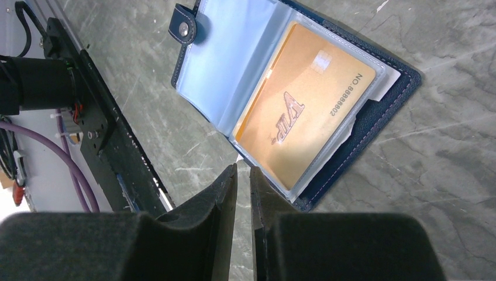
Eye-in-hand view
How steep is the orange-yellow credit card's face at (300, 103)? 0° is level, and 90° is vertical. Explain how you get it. Normal (right, down, forward): x=-0.61, y=0.16, z=-0.78
Up: x=-0.60, y=0.16, z=-0.78
Result: 0°
